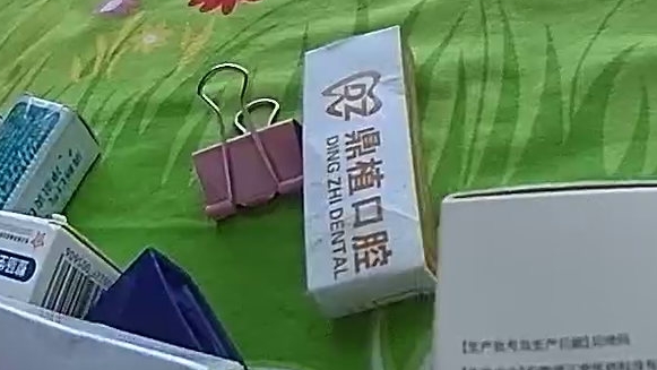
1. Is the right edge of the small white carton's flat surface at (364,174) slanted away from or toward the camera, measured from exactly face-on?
toward the camera
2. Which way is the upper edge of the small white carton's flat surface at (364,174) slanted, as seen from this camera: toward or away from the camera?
away from the camera
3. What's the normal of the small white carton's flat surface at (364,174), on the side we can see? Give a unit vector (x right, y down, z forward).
(-0.37, -0.51, -0.77)
